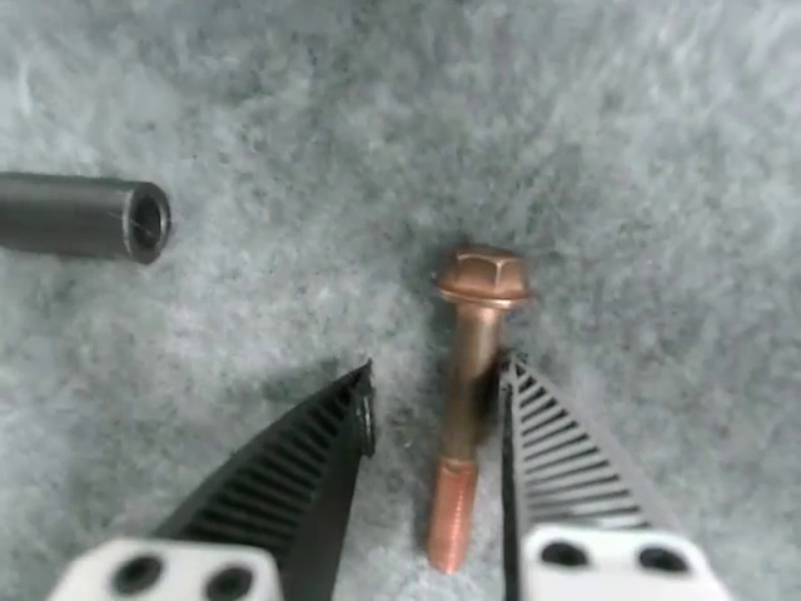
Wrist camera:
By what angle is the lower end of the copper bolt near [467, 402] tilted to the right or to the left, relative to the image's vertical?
To the left by 8 degrees
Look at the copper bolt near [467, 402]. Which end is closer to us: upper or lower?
The upper end
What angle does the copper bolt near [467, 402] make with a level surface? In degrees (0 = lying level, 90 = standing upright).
4 degrees
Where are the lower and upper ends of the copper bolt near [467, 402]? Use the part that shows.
[444, 572] and [488, 247]
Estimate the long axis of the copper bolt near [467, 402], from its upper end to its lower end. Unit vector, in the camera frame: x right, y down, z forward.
x=-0.09, y=0.96, z=0.26
